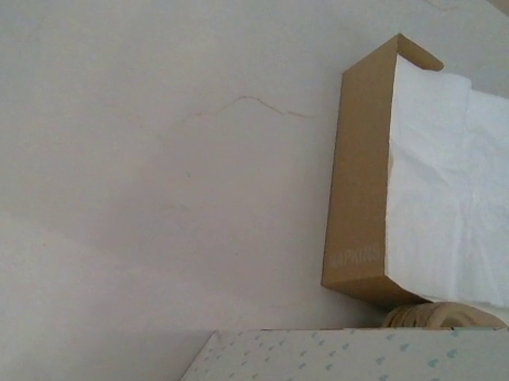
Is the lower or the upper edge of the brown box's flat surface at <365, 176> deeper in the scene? the upper edge
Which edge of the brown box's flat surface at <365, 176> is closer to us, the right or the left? the right edge
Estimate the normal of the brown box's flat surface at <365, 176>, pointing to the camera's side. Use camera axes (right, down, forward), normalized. (-0.82, -0.34, -0.47)
